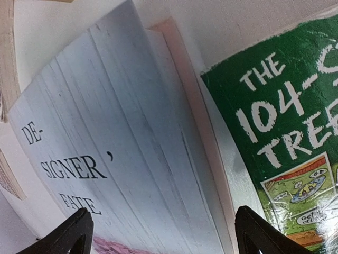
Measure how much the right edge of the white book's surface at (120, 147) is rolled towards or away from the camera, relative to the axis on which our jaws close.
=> 22 degrees towards the camera.
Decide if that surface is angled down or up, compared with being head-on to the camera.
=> Down.
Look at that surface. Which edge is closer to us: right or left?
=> The right edge.
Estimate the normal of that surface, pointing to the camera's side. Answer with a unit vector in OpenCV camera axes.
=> [-0.35, 0.39, -0.85]
